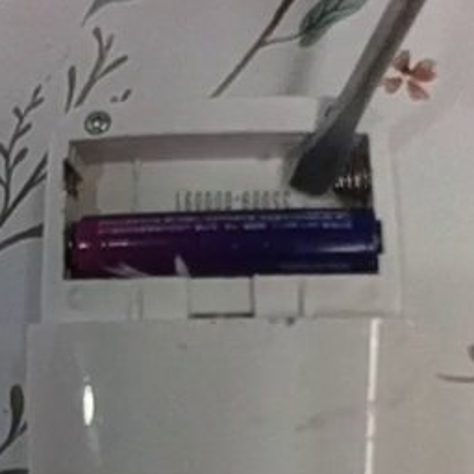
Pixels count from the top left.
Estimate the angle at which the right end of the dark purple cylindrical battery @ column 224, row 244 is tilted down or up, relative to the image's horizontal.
up by 1 degree
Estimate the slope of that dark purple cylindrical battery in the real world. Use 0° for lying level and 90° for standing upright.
2 degrees
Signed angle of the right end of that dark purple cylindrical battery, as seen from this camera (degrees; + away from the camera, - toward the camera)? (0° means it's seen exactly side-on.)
-2
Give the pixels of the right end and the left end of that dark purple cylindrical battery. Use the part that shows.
column 382, row 242 and column 66, row 249
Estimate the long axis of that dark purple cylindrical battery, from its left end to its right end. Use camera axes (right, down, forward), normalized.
x=1.00, y=-0.02, z=-0.01
